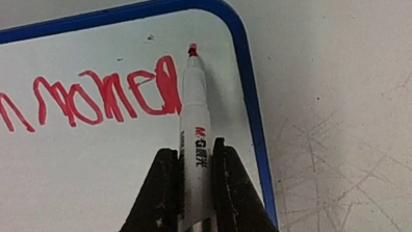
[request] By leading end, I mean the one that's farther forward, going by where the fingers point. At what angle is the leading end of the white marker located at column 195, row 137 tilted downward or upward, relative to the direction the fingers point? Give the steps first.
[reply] Ends: upper column 193, row 44; lower column 197, row 231
Axis, lower to upper (right, down, forward): x=-0.04, y=-0.60, z=0.80
Fingers: x=-0.03, y=-0.74, z=0.68
Result: 11° downward
